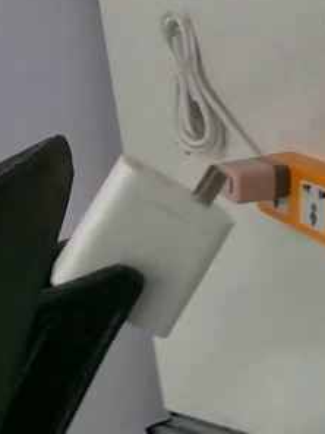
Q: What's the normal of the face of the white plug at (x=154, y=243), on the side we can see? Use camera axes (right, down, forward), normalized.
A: [0.06, 0.26, -0.96]
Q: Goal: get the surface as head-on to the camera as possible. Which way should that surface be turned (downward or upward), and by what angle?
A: Turn it 17° upward.
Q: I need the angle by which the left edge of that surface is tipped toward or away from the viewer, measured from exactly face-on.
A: 3° toward the viewer.
